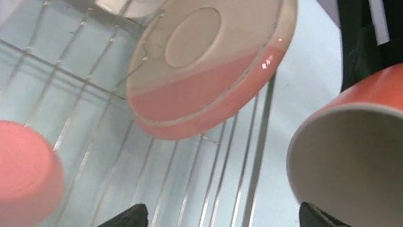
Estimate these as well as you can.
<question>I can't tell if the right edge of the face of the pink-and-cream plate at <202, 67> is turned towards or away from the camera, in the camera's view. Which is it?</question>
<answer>towards the camera</answer>
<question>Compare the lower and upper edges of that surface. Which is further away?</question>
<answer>the upper edge</answer>
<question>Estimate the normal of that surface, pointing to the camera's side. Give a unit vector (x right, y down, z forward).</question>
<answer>(-0.59, -0.47, -0.66)</answer>
